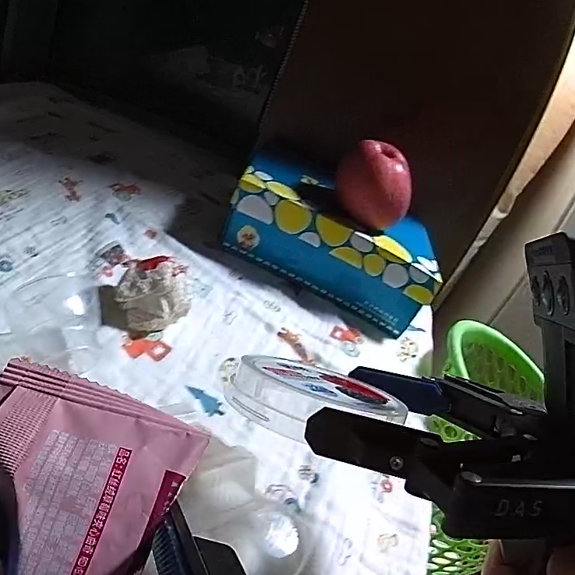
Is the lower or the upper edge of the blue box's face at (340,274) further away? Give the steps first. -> Normal (right, down, forward): x=-0.18, y=0.56, z=-0.81
Result: lower
